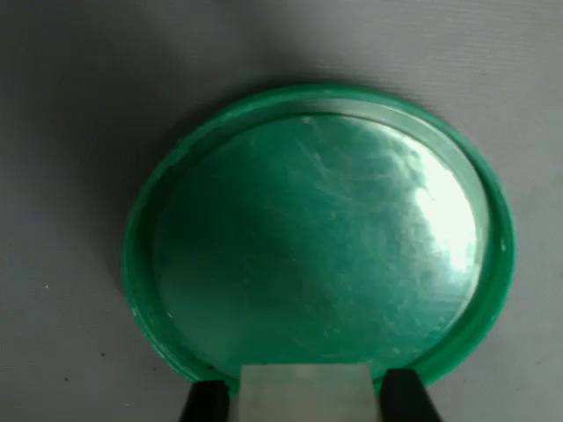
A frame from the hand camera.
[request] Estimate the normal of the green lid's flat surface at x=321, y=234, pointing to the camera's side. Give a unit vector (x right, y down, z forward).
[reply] (0.02, 0.44, -0.90)
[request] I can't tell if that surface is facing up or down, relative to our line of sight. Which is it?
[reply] down
